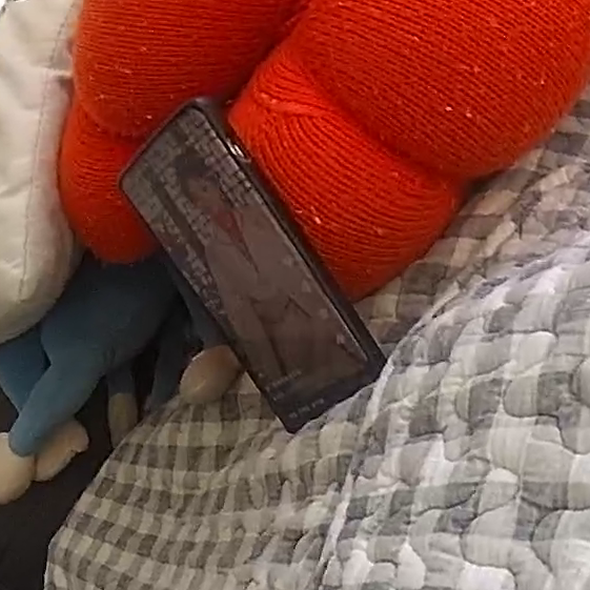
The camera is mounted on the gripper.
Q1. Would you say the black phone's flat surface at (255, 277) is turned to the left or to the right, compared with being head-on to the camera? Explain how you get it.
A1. Normal (right, down, forward): x=-0.59, y=0.38, z=-0.71
Result: left

